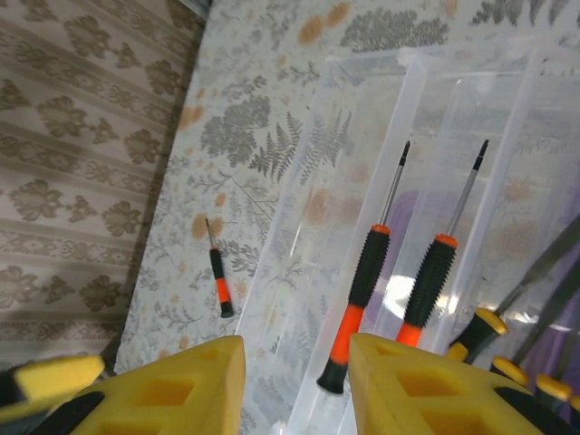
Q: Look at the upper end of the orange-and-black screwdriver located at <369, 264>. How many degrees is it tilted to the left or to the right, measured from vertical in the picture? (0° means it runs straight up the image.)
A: to the right by 18 deg
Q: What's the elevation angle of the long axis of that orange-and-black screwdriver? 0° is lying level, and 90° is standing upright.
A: 4 deg
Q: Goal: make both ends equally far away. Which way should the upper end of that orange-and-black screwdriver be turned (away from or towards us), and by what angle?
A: turn it towards us by 2 deg
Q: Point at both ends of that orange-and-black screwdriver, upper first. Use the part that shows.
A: <409, 141> and <327, 390>
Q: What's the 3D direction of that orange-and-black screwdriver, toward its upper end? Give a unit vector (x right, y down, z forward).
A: (0.33, -0.94, 0.08)
